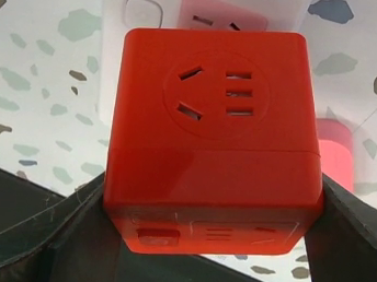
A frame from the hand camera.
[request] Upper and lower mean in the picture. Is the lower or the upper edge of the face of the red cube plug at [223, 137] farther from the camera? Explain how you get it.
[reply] Normal (right, down, forward): [-0.05, -0.40, -0.91]
Result: upper
